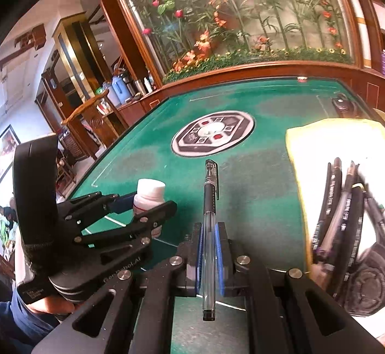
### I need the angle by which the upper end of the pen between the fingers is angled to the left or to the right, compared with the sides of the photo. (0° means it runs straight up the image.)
1 degree right.

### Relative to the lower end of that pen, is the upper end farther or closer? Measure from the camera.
Farther.

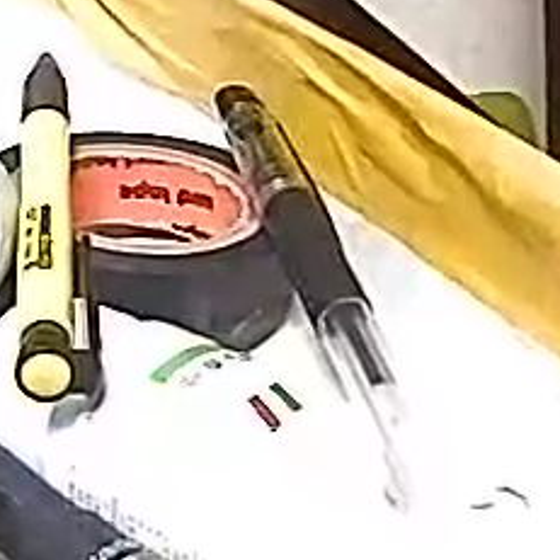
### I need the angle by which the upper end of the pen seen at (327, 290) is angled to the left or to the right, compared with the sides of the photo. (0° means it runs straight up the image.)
24 degrees left.

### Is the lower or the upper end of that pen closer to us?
Lower.

